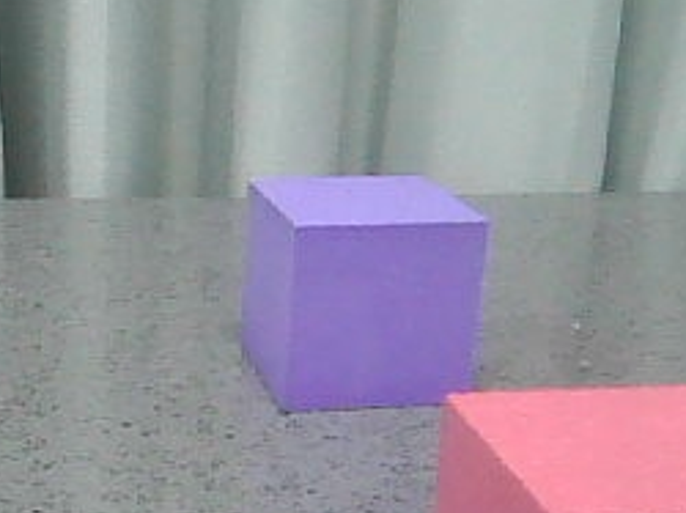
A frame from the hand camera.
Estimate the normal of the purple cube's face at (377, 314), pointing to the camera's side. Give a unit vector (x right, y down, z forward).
[0.28, 0.29, -0.91]
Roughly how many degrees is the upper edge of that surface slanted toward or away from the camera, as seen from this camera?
toward the camera by 20 degrees
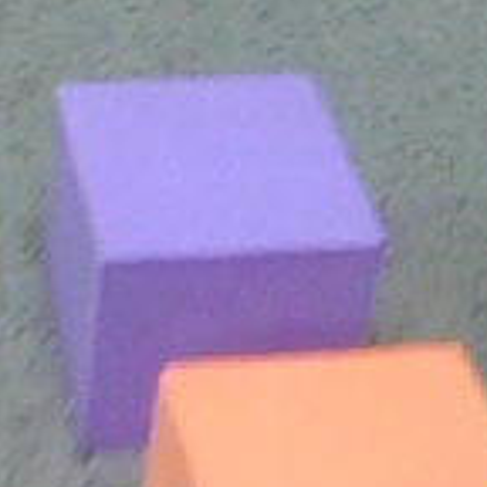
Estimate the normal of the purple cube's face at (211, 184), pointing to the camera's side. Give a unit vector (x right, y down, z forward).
[0.11, -0.75, -0.65]
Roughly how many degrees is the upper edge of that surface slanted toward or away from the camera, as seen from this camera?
away from the camera by 51 degrees
